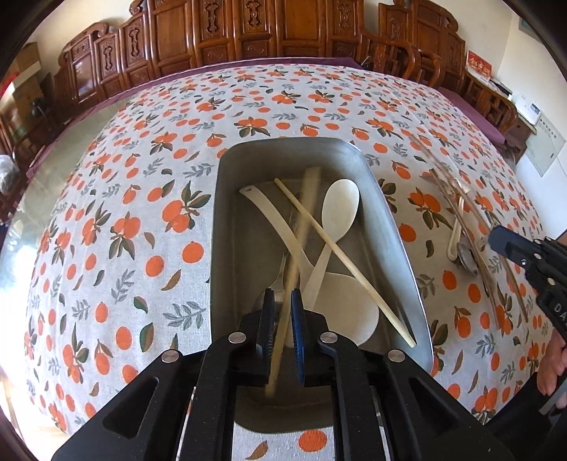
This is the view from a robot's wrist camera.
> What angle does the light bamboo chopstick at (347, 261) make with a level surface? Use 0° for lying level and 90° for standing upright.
11°
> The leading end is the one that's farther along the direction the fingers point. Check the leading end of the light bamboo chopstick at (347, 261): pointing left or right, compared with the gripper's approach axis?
left
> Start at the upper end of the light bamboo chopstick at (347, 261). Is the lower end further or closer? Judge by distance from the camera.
closer
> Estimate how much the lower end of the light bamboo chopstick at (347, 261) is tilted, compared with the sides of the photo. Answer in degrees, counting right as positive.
40
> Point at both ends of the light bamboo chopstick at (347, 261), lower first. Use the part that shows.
(414, 346) and (274, 179)
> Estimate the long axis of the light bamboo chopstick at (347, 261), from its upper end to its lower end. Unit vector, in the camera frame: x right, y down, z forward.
[0.47, 0.64, -0.61]
